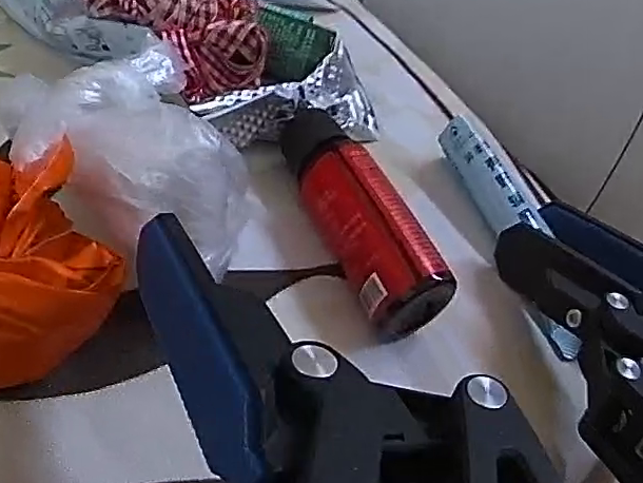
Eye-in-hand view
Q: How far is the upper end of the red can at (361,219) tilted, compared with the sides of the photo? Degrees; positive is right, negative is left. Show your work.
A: Ends: upper (291,117); lower (426,323)
Result: -33
